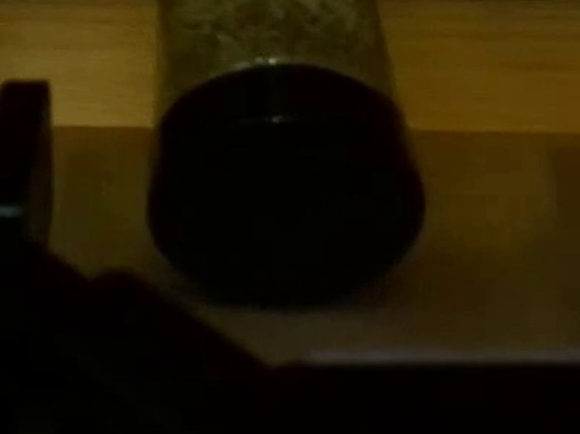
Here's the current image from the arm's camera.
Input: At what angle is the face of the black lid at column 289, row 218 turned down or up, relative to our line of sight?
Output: 46° down.
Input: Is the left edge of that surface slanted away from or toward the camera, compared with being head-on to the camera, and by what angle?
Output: 6° toward the camera.
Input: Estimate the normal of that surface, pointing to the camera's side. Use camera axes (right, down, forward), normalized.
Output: (0.07, 0.72, -0.69)
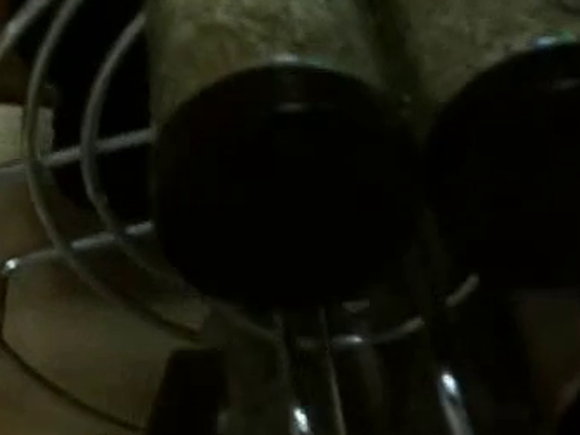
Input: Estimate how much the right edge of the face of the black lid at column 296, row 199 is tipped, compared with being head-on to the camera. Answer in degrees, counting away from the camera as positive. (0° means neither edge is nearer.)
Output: 4
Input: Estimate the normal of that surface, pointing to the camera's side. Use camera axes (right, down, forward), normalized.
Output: (0.06, 0.53, -0.85)
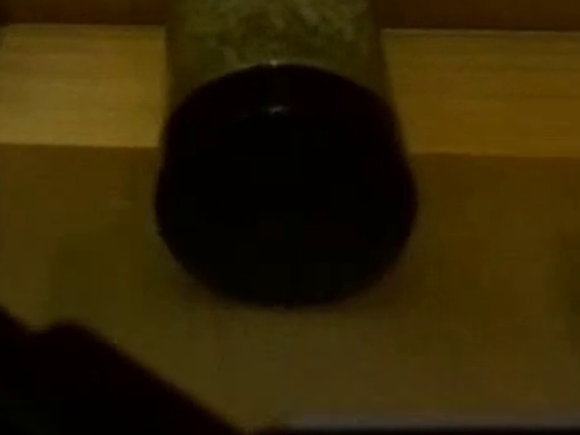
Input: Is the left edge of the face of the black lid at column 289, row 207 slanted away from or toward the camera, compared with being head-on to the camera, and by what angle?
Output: 4° toward the camera.
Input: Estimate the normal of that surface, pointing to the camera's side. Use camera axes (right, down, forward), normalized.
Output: (0.05, 0.59, -0.81)
